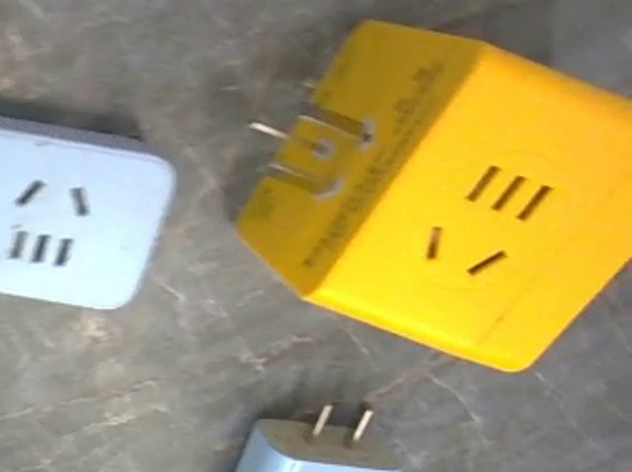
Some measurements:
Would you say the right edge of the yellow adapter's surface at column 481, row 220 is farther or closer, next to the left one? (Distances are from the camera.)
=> farther
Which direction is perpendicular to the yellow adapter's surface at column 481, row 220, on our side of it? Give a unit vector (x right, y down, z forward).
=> (0.36, 0.34, -0.87)
